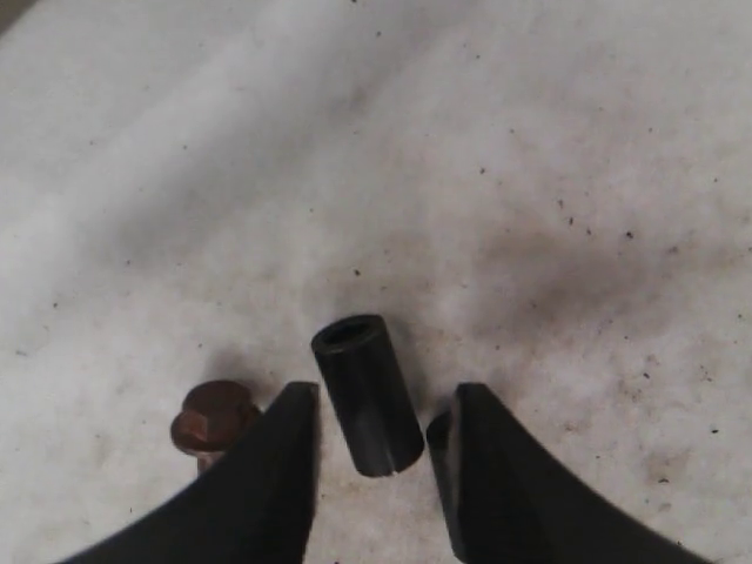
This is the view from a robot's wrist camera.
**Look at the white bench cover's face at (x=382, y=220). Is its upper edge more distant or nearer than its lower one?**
nearer

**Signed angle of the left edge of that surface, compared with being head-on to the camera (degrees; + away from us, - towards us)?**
-5

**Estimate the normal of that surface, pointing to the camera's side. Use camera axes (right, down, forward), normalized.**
x=0.07, y=0.30, z=-0.95

